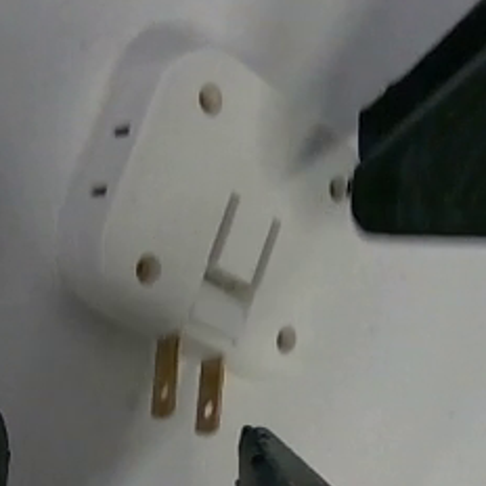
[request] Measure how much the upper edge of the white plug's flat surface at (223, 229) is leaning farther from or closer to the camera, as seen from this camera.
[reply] 0°
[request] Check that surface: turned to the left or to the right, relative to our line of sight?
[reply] right
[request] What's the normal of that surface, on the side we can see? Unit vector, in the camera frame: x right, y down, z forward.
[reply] [0.65, 0.02, -0.76]
